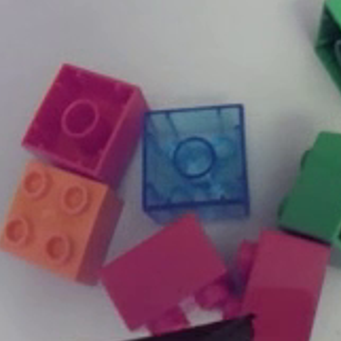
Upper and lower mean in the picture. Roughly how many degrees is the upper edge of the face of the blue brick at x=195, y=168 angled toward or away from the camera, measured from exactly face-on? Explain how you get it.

Normal (right, down, forward): (-0.24, -0.31, -0.92)
Result: 18 degrees away from the camera.

